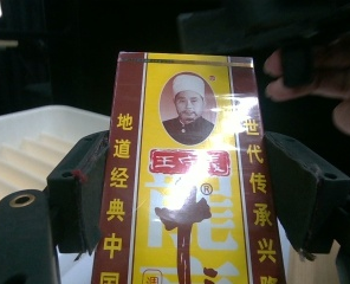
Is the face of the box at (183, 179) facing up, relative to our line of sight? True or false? true
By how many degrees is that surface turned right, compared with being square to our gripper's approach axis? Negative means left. 3
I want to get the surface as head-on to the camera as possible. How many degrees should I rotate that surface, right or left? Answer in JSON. {"turn": "left", "degrees": 7}
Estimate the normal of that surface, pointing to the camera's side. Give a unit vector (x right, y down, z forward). [0.08, -0.41, -0.91]
